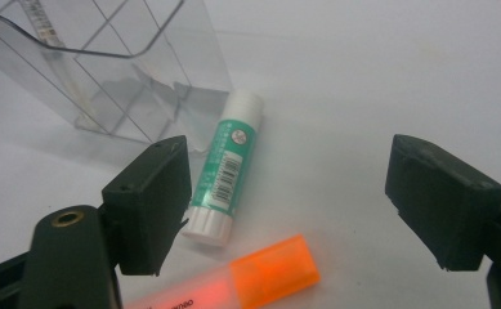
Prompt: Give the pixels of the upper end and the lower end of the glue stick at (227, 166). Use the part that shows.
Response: (250, 93) and (203, 243)

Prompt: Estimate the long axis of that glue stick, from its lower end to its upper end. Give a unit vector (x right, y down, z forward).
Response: [0.23, -0.86, 0.46]

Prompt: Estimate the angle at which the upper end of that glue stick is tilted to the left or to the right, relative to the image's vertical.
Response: To the right by 17°

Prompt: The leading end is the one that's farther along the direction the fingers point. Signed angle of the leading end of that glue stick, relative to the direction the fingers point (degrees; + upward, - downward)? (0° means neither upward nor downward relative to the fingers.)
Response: 43

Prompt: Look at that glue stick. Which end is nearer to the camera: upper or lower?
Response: The lower end

